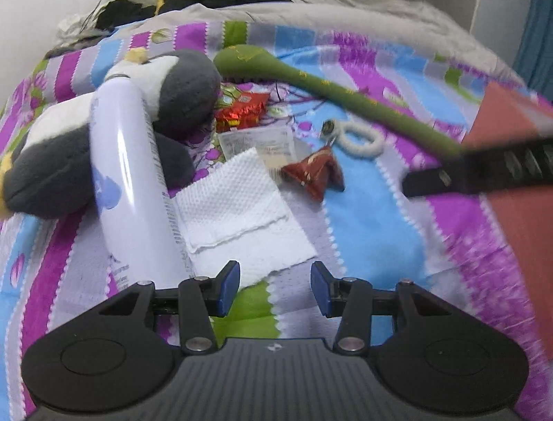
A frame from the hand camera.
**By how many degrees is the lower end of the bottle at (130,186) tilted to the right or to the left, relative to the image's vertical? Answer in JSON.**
{"direction": "right", "degrees": 12}

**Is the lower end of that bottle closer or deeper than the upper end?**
closer

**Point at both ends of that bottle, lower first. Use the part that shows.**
(162,292) and (115,77)

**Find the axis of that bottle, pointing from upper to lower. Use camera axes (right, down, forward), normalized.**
x=0.40, y=0.90, z=-0.18

